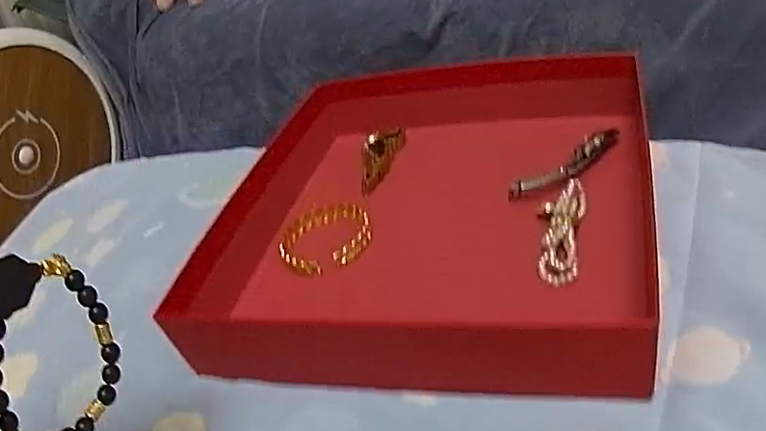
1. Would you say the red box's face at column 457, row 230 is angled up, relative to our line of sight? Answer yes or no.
Yes
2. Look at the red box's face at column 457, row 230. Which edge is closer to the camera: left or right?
The right edge
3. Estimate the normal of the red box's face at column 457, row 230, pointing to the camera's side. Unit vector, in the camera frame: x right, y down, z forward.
[-0.29, -0.76, -0.58]
